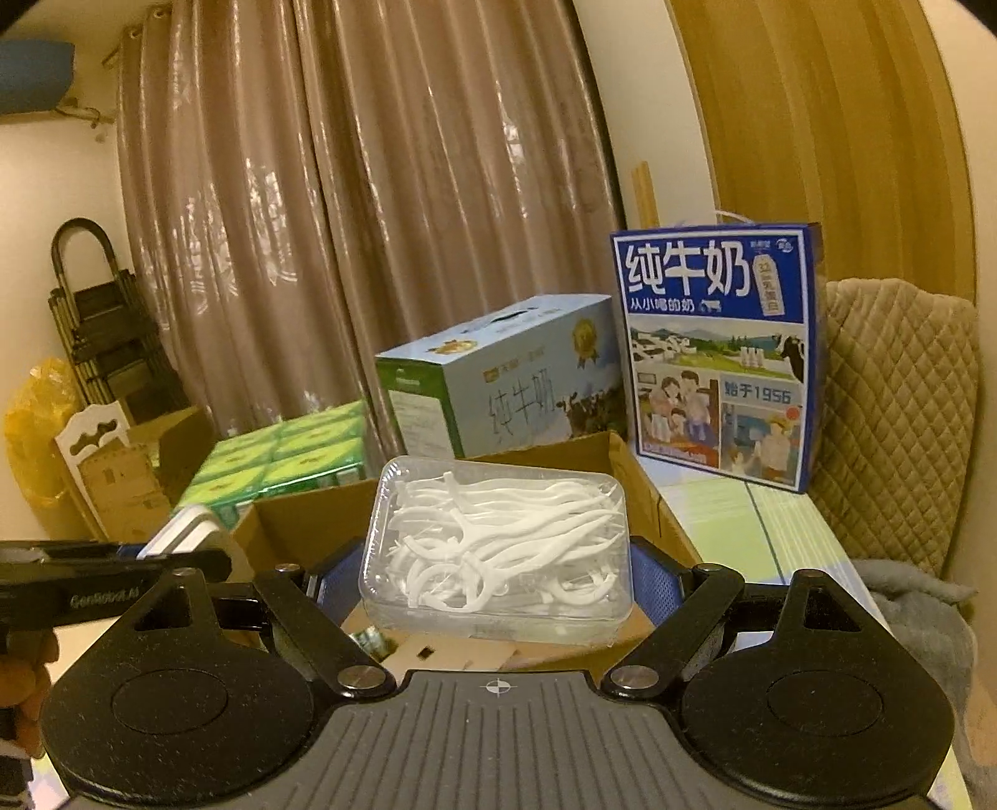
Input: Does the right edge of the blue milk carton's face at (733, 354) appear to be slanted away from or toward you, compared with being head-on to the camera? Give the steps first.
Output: Normal (right, down, forward): [-0.72, 0.38, -0.59]
Result: Toward
